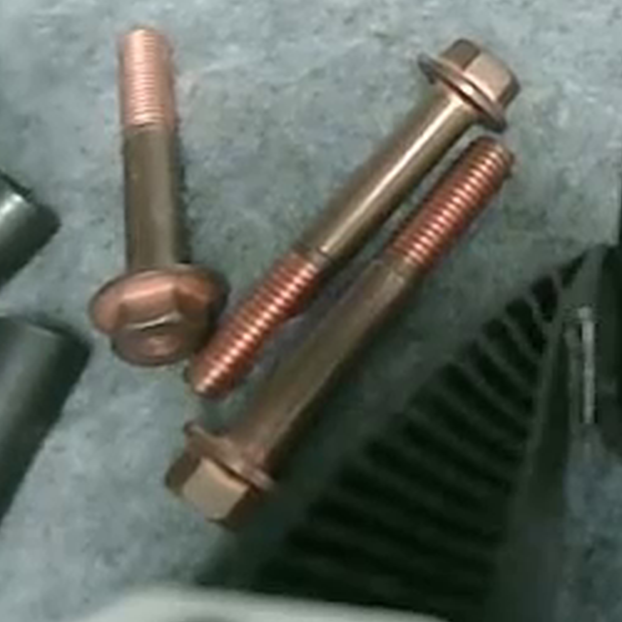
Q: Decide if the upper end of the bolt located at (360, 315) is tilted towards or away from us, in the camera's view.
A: Away.
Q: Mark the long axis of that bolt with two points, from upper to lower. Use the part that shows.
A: (504, 147) and (195, 509)
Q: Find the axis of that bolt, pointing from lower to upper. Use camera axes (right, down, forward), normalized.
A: [0.63, -0.76, 0.14]
